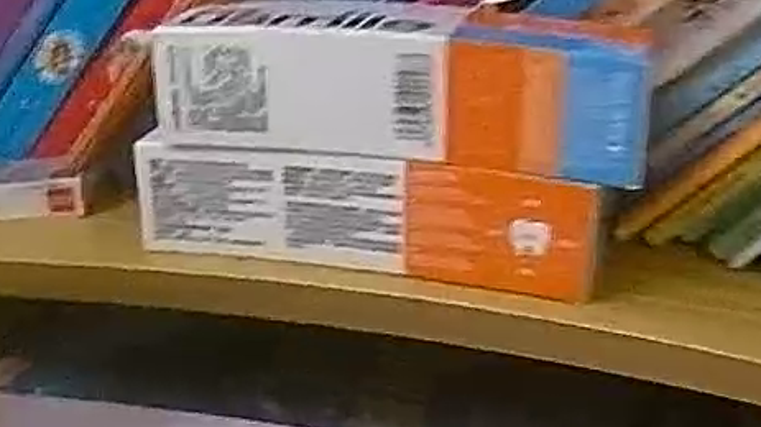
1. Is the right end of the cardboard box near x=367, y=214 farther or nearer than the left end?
Nearer
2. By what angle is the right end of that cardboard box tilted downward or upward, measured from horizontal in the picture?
Down by 7 degrees
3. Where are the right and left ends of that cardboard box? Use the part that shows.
x=600, y=251 and x=131, y=194
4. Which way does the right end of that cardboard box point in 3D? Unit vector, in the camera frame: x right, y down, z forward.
x=0.96, y=0.11, z=-0.25
